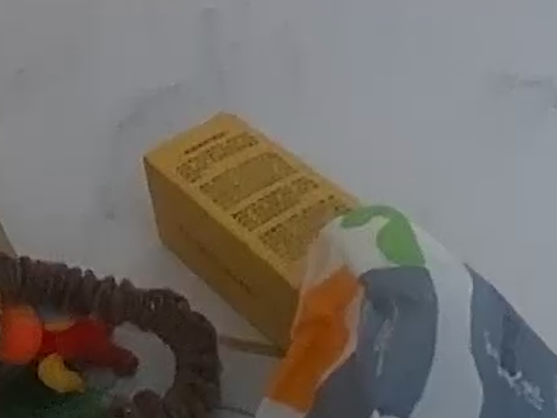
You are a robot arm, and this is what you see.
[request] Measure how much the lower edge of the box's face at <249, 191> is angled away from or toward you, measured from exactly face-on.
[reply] toward by 49 deg
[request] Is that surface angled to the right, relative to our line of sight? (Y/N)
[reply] N
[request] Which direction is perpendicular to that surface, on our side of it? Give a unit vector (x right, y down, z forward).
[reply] [-0.11, -0.74, -0.66]
